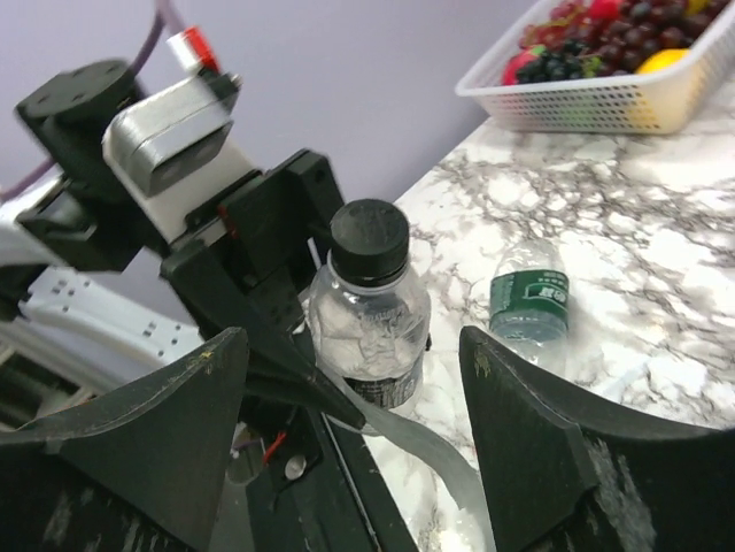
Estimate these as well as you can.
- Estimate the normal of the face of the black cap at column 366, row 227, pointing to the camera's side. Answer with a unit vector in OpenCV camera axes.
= x=0.01, y=-0.60, z=-0.80
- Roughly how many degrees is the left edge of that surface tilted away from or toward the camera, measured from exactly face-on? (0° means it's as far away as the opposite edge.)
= 1° toward
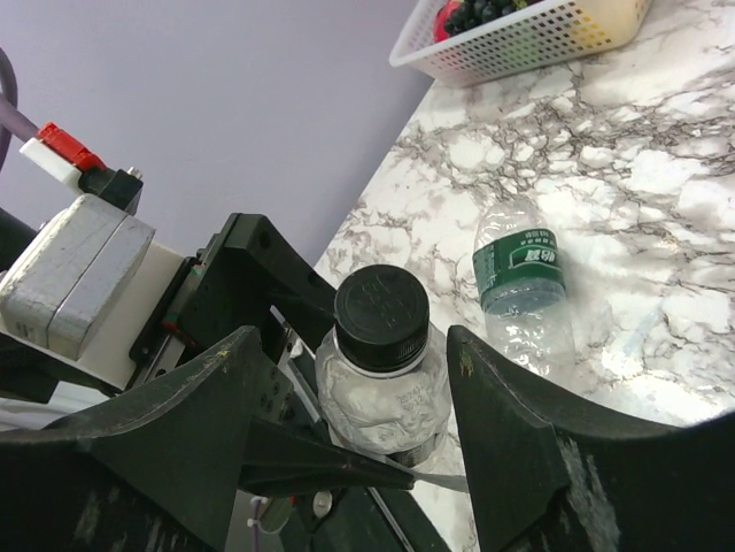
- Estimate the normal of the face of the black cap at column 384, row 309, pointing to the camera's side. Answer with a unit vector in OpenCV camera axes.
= x=-0.01, y=-0.48, z=-0.88
